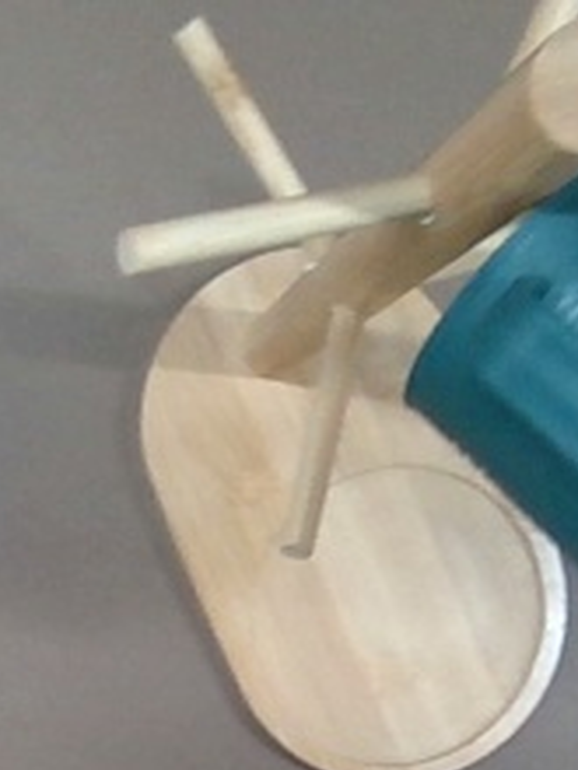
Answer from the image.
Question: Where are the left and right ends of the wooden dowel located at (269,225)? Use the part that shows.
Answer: (116,254) and (429,194)

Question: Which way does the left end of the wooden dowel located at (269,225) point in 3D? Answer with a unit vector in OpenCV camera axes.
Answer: (-0.81, 0.16, -0.56)

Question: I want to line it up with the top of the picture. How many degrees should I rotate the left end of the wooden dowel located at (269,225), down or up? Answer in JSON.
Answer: {"turn": "up", "degrees": 11}

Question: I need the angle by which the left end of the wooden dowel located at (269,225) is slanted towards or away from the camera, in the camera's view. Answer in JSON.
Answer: {"direction": "towards", "degrees": 35}

